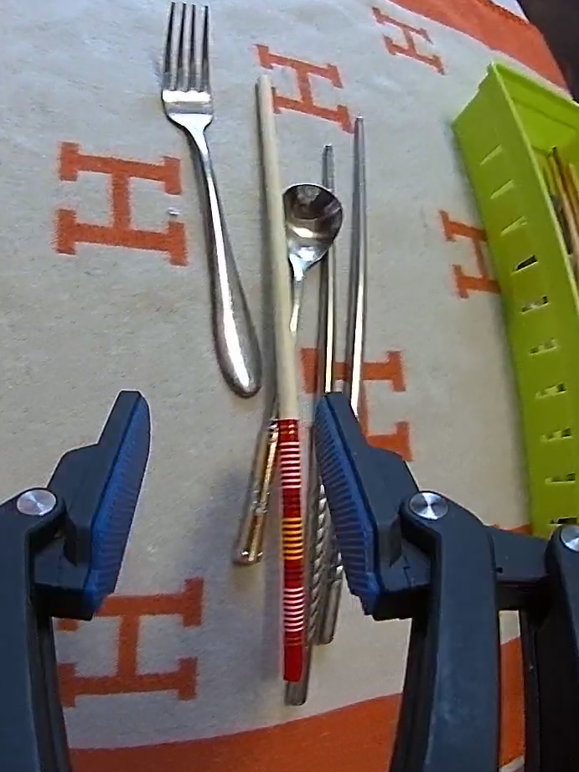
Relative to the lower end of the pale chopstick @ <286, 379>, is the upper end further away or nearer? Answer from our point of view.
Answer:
Further away
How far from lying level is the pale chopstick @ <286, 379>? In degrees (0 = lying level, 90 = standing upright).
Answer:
4°
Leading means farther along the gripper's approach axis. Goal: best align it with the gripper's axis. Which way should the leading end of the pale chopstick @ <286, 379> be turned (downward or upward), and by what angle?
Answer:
Turn it 50° downward
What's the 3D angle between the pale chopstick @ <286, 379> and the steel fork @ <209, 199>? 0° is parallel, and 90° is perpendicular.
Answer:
12°
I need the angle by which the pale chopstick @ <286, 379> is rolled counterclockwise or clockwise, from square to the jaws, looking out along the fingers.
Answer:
1° counterclockwise
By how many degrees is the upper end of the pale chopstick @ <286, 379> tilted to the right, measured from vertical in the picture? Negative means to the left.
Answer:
-3
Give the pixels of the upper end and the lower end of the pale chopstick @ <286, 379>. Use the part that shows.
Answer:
<262, 74> and <295, 681>
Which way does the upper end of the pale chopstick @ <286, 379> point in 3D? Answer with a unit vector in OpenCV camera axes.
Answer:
[-0.06, -0.97, 0.22]
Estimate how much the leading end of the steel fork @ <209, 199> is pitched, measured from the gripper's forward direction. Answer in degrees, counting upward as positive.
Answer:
56
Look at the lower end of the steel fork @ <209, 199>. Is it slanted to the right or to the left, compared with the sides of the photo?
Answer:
To the right
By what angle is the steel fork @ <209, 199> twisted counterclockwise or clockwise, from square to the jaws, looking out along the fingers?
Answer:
13° counterclockwise
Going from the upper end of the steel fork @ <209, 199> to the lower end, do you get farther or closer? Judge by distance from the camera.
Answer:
Closer
